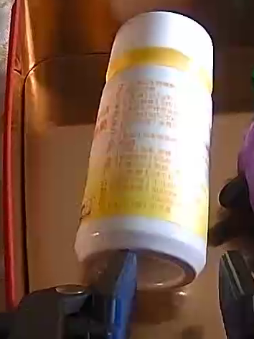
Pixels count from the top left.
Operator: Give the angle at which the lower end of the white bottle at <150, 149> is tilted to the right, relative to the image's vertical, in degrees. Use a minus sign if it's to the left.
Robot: -5
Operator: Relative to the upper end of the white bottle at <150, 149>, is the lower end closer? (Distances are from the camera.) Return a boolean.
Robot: true
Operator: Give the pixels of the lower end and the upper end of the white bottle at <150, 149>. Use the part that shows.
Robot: <139, 286> and <162, 11>
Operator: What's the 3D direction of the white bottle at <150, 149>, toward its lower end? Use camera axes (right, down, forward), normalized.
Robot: x=-0.09, y=0.86, z=-0.50
